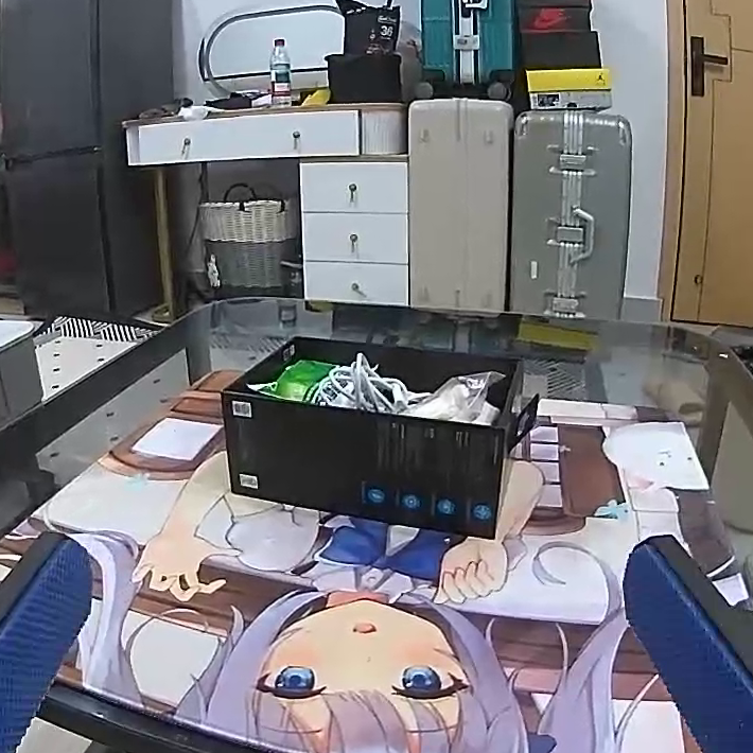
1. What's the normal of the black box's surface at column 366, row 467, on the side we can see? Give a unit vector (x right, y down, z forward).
x=-0.30, y=0.34, z=-0.89
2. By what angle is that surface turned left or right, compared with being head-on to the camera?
20 degrees left.
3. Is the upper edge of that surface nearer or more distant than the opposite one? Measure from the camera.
Nearer.
